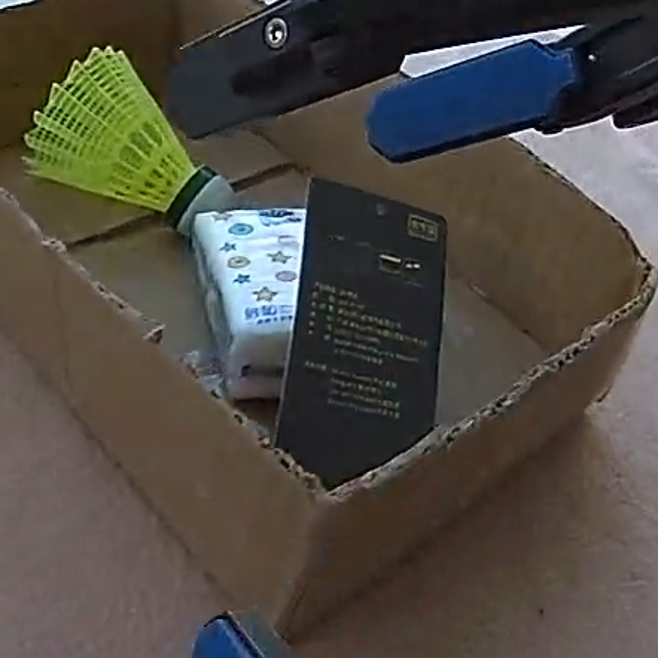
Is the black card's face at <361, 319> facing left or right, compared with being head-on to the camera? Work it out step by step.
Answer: Normal (right, down, forward): x=0.41, y=-0.23, z=-0.89
Result: right
